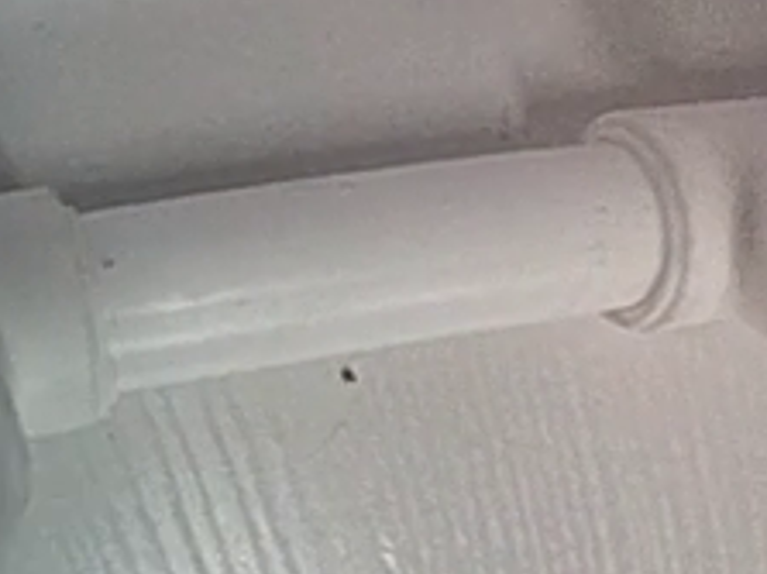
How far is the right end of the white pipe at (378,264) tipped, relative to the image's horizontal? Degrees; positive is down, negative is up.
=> -10
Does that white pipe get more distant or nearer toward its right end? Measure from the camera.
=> More distant.
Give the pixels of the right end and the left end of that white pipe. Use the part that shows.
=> (660,214) and (97,316)
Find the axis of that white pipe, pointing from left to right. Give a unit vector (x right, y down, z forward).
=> [0.92, -0.17, 0.34]
